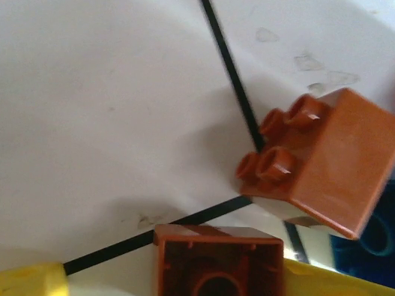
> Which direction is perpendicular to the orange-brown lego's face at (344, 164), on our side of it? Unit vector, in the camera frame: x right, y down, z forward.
x=0.20, y=-0.12, z=-0.97
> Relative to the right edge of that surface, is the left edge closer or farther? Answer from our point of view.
closer
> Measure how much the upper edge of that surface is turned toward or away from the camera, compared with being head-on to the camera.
away by 5 deg
